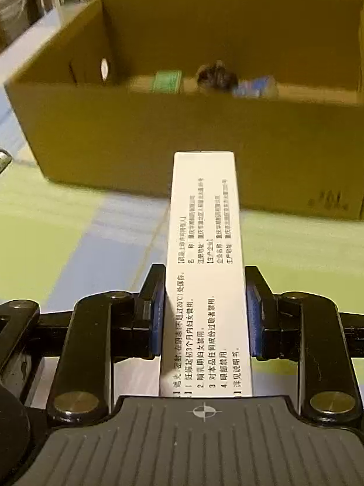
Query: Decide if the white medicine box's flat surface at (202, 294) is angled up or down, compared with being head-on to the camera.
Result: Up.
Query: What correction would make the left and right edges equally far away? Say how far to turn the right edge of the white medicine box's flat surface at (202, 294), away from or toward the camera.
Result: Turn it away from the camera by 3 degrees.
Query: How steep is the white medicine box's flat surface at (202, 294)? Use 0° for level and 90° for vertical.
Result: 6 degrees.
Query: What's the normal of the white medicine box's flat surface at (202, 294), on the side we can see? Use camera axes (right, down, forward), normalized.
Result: [-0.07, -0.66, -0.75]
